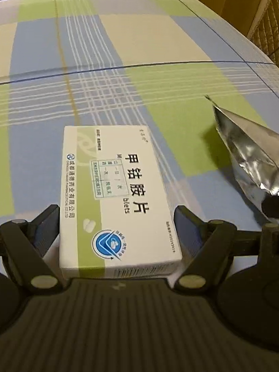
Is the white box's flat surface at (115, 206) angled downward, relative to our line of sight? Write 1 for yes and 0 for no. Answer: 0
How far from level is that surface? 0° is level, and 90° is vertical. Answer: 4 degrees
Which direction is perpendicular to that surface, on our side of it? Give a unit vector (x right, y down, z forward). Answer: (0.12, -0.52, -0.85)
